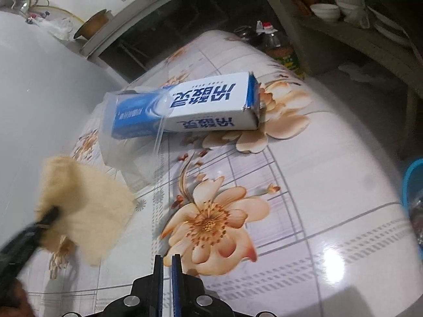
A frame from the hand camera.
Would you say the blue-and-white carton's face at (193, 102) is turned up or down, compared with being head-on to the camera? up
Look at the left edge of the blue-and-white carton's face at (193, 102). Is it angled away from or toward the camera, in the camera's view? away
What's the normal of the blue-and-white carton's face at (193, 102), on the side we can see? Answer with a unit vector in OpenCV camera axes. [-0.42, -0.41, -0.81]
